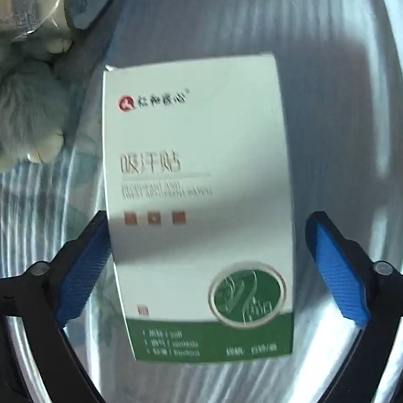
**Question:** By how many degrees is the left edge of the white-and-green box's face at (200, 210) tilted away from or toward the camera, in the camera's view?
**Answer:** away from the camera by 4°

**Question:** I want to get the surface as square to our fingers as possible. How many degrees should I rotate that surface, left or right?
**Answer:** turn it right by 1°

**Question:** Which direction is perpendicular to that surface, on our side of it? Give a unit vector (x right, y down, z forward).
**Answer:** (-0.06, 0.07, -1.00)

